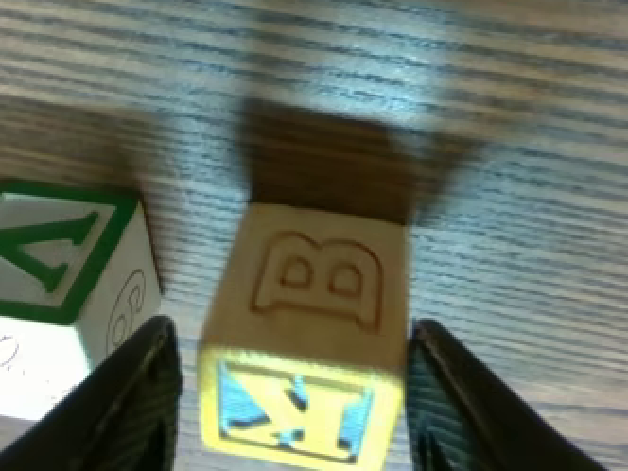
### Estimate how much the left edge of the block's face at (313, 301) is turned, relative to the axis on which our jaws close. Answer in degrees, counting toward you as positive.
2

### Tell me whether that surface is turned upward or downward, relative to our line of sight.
Up

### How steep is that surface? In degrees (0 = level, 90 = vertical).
88 deg

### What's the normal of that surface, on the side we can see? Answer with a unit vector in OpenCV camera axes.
(0.05, -0.72, -0.69)

